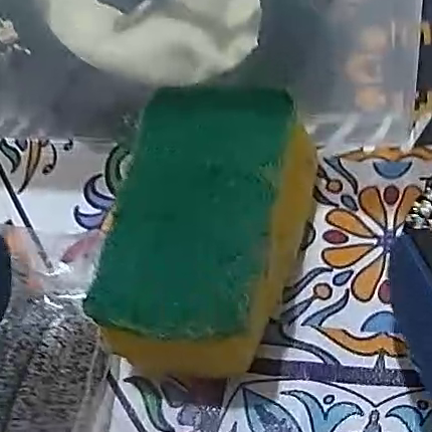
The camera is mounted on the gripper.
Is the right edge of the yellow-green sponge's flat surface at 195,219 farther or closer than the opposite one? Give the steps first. Normal (right, down, forward): x=-0.16, y=-0.53, z=-0.83
Result: closer
